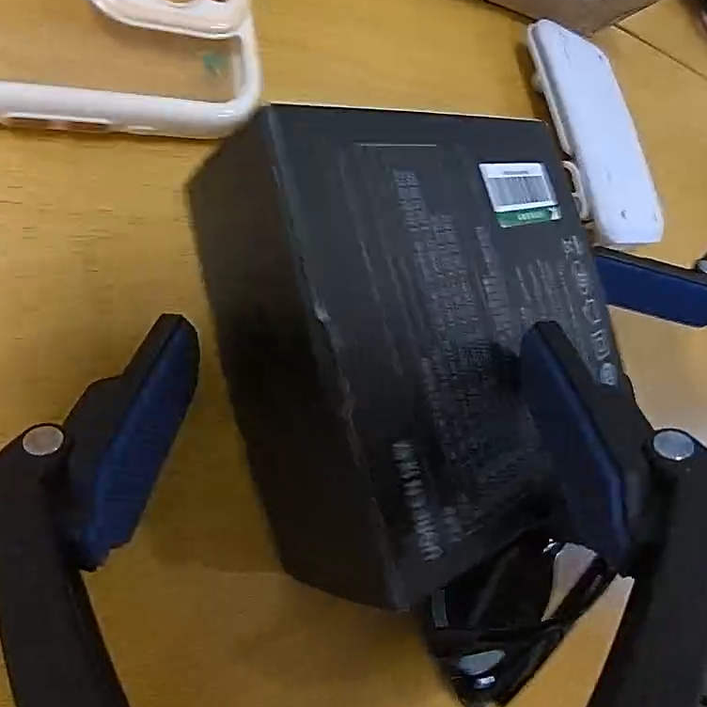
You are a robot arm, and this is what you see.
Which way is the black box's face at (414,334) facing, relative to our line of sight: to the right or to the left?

to the right

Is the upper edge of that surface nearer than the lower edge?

no

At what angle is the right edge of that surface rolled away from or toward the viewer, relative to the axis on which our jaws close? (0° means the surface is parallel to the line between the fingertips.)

away from the viewer by 32°

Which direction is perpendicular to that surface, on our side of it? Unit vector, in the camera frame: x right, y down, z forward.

[0.53, -0.11, -0.84]

